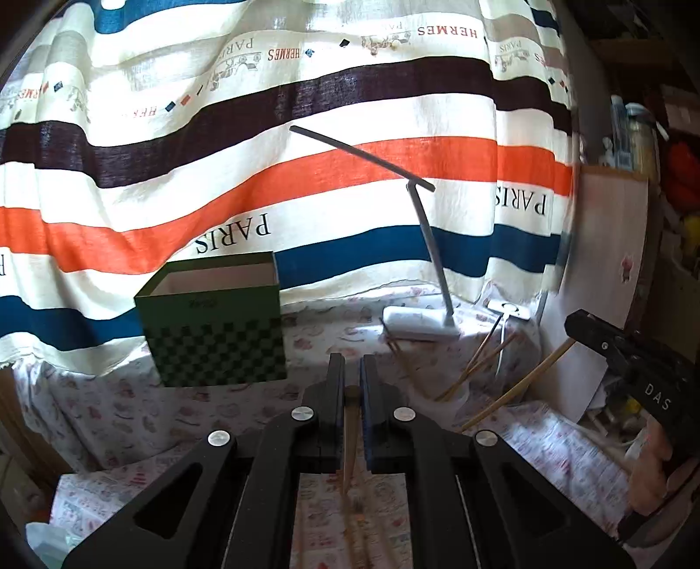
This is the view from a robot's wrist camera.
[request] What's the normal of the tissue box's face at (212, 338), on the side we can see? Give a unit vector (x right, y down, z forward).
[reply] (0.30, 0.38, -0.88)
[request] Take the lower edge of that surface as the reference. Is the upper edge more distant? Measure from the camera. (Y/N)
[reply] N
